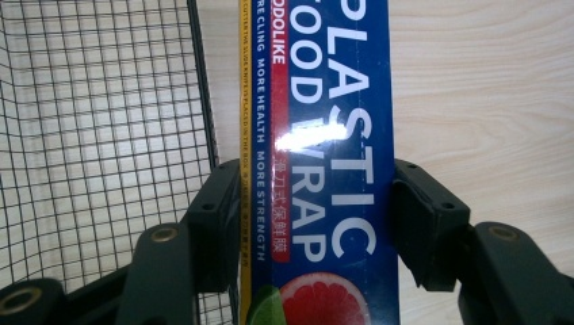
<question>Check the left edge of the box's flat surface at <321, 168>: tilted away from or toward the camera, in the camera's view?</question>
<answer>Toward the camera</answer>
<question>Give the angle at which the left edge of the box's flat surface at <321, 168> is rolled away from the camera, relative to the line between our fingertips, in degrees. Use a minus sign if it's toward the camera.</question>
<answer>-13</answer>
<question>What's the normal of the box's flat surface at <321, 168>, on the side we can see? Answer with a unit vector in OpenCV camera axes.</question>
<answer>x=0.22, y=-0.12, z=-0.97</answer>
